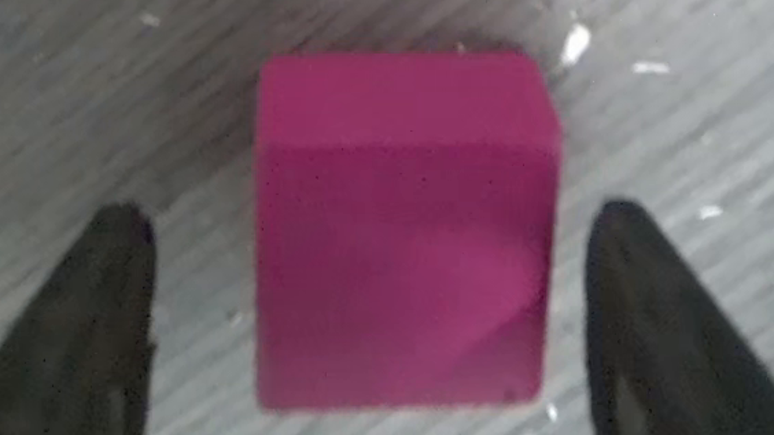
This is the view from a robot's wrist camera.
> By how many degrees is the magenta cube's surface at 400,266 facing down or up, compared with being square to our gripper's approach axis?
15° up.
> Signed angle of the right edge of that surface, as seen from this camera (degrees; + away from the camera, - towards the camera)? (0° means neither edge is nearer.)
8
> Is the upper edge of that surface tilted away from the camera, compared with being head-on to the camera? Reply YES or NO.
NO
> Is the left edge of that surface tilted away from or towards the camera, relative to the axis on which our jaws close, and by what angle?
3° towards the camera.
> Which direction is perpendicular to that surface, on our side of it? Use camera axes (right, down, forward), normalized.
(0.10, 0.60, -0.79)
